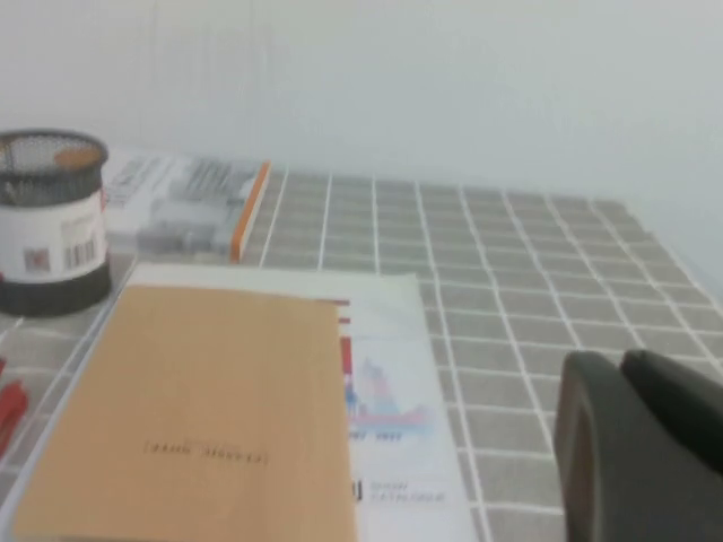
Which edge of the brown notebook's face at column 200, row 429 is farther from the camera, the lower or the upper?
upper

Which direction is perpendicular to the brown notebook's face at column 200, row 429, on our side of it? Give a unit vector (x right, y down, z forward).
x=0.18, y=-0.87, z=-0.45

